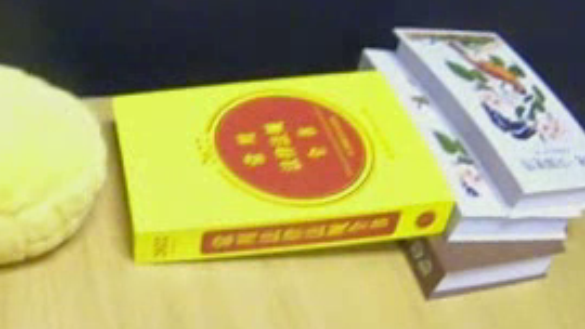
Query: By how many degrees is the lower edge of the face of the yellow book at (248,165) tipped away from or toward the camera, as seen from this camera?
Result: Toward by 46°
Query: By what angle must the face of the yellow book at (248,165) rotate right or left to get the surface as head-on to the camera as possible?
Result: Turn it left by 6°
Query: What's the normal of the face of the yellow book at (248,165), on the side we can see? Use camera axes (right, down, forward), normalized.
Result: [0.12, -0.72, -0.68]
